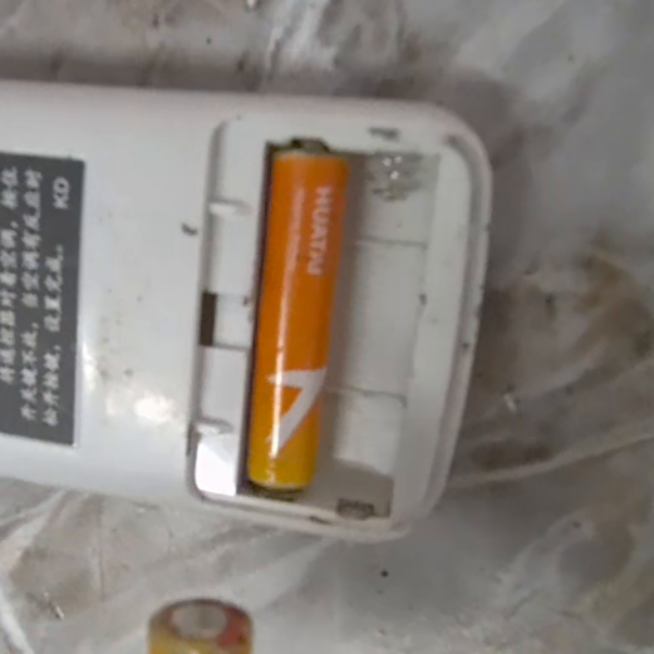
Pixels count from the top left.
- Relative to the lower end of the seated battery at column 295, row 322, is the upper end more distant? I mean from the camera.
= No.
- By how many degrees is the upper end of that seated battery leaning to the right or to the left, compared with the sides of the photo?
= 4 degrees right.
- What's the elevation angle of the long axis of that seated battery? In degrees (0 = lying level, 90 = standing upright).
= 0 degrees.
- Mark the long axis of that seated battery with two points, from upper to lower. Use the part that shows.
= column 309, row 140 and column 282, row 495
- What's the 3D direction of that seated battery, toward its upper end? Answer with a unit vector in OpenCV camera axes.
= (0.08, -0.99, -0.15)
